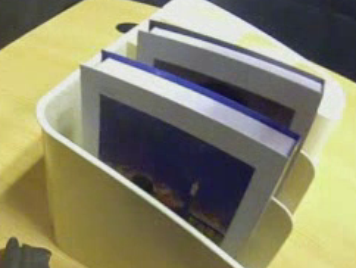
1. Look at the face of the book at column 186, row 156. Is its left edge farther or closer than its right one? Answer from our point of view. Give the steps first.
Normal (right, down, forward): [-0.47, 0.47, -0.74]
Result: farther
